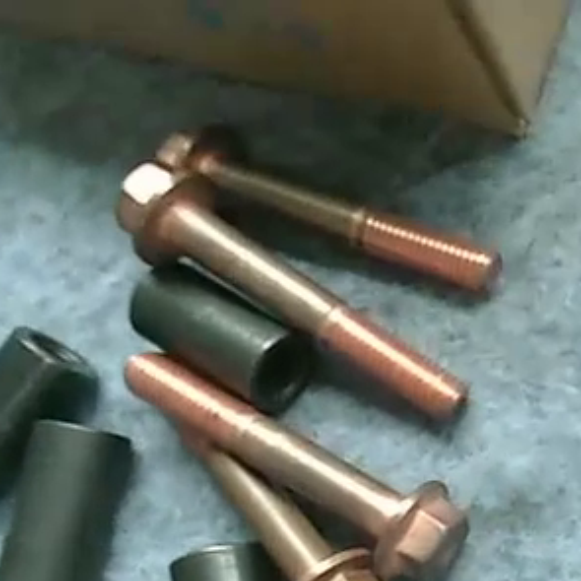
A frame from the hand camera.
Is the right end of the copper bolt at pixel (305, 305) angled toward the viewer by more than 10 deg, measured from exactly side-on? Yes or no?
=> yes
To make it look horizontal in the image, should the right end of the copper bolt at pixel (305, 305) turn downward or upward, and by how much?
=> turn it 33 deg up
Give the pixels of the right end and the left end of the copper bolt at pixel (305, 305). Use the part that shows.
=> (462, 408) and (121, 184)
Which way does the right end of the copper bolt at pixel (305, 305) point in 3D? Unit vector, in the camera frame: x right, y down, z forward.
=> x=0.77, y=0.51, z=-0.39
